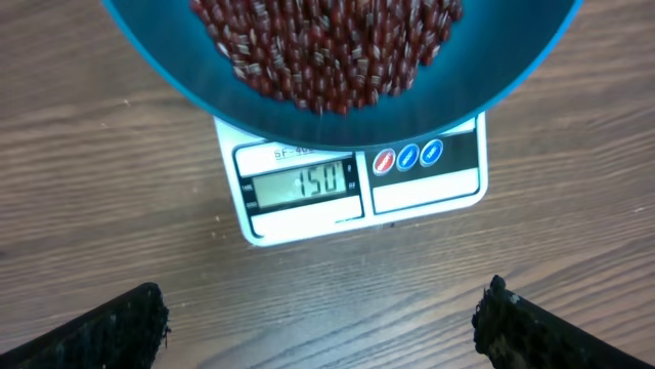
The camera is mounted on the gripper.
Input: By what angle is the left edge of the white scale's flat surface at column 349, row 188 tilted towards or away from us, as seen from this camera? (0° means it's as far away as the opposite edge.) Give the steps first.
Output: Normal (right, down, forward): (0.08, 0.25, -0.96)
Result: 9 degrees towards us
